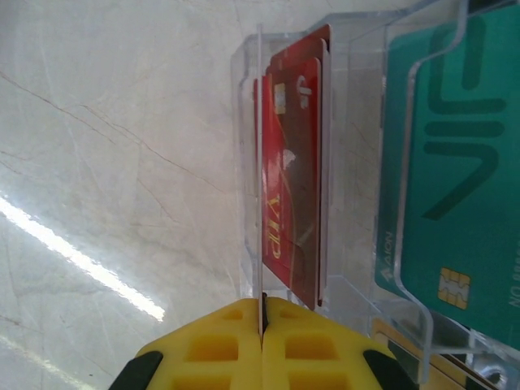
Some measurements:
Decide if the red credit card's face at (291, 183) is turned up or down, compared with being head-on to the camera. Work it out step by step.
Normal (right, down, forward): x=-0.91, y=0.12, z=-0.41
Result: down
